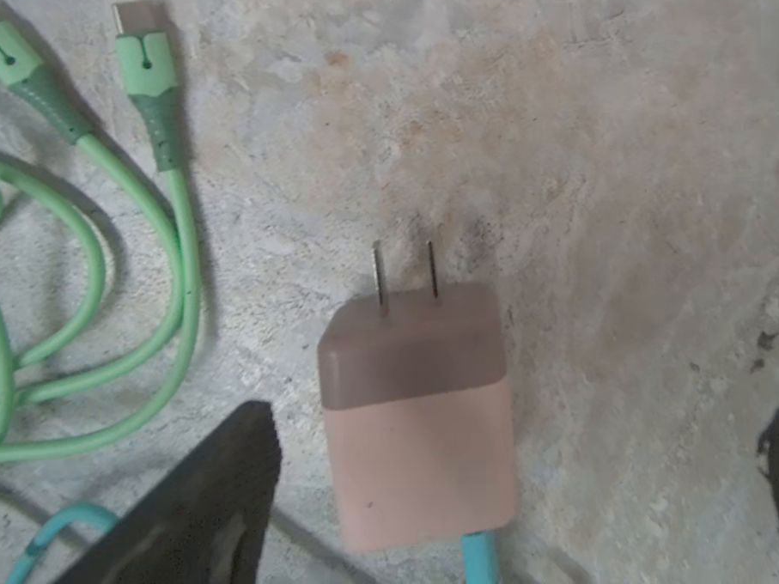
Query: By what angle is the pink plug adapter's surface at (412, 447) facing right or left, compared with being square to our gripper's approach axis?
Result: right by 6 degrees
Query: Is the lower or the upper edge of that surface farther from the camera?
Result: lower
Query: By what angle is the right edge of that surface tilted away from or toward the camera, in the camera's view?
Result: toward by 4 degrees
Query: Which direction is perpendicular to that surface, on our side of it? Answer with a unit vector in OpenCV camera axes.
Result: x=-0.10, y=0.38, z=-0.92
